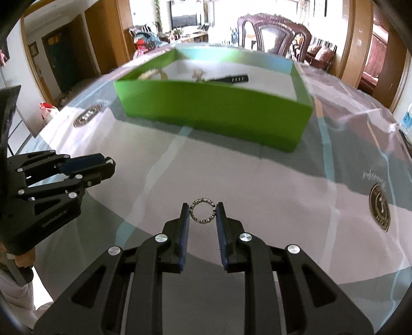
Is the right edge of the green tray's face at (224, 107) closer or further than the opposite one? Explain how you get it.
Normal (right, down, forward): (-0.35, 0.78, -0.52)
Result: Closer.

